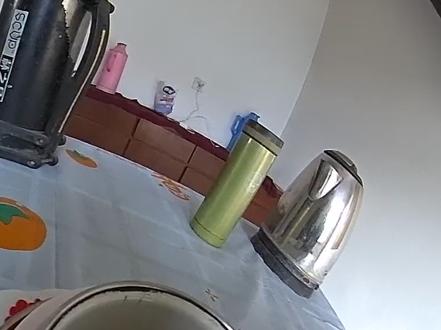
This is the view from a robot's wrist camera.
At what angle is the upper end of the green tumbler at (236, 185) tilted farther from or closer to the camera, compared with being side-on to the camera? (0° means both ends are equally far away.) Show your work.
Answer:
Ends: upper (266, 128); lower (203, 240)
Axis, lower to upper (right, down, forward): x=0.51, y=-0.86, z=-0.07
Result: closer by 5°
